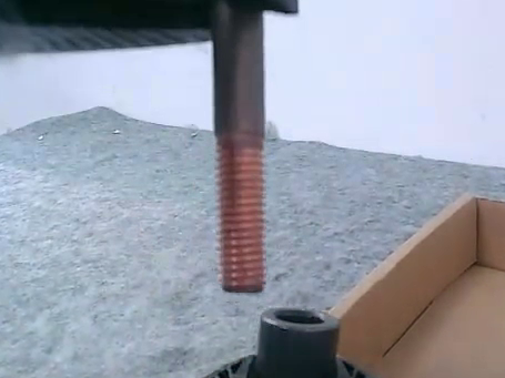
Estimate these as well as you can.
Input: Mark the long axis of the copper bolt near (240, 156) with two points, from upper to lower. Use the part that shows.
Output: (235, 1) and (244, 292)
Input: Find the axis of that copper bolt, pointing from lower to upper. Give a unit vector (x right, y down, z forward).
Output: [-0.02, -1.00, 0.06]
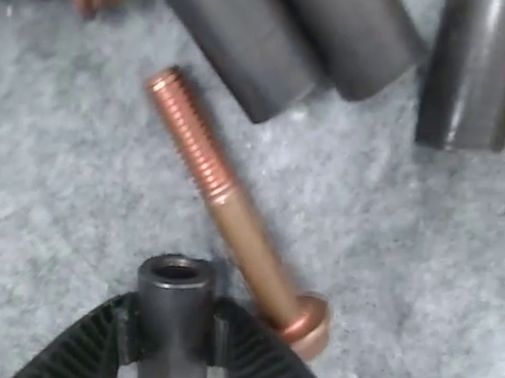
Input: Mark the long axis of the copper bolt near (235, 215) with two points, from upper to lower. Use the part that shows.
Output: (159, 73) and (312, 358)
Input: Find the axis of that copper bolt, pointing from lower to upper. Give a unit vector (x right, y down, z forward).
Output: [-0.44, -0.86, -0.26]
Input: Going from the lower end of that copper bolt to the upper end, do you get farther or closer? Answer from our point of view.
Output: closer
